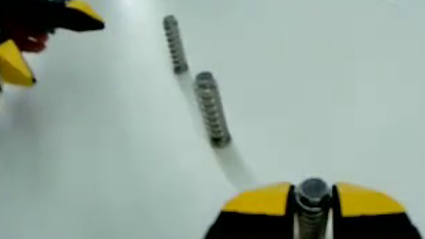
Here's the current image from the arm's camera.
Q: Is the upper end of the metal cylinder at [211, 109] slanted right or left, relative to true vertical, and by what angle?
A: 1 degree left
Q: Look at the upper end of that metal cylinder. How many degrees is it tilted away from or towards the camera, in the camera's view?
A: 42 degrees towards
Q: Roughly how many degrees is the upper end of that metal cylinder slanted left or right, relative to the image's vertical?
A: 16 degrees left
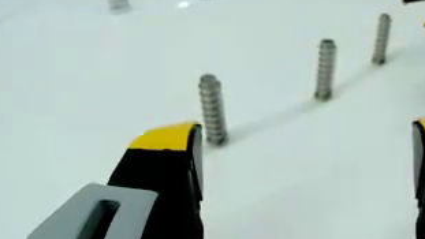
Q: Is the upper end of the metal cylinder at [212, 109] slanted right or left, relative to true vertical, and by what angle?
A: 1 degree right
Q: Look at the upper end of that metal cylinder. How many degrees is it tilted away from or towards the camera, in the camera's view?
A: 39 degrees towards
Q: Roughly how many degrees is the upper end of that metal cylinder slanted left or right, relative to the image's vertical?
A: 7 degrees left
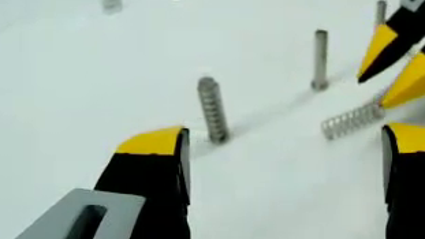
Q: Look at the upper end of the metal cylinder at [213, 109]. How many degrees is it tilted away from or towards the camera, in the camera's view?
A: 43 degrees towards
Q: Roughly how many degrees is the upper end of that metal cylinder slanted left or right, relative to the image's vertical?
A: 13 degrees left
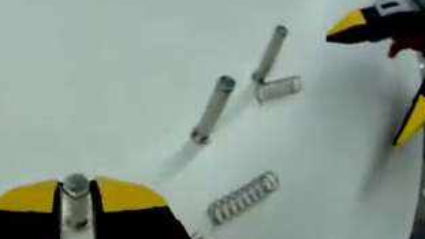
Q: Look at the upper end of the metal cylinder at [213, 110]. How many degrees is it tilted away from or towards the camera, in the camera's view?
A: 47 degrees towards
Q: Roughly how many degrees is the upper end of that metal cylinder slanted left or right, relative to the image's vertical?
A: 27 degrees right
